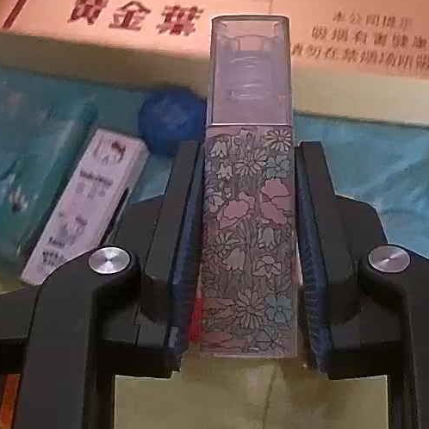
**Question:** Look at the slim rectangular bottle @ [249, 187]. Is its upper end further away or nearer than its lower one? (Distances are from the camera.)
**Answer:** further away

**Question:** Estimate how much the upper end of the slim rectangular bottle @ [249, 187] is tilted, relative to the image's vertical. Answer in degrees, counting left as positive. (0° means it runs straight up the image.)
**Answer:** -1

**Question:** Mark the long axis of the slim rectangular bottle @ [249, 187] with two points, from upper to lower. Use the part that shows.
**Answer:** [251, 14] and [247, 358]

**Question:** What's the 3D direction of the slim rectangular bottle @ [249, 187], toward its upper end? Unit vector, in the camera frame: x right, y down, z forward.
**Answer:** [0.03, -0.98, 0.20]

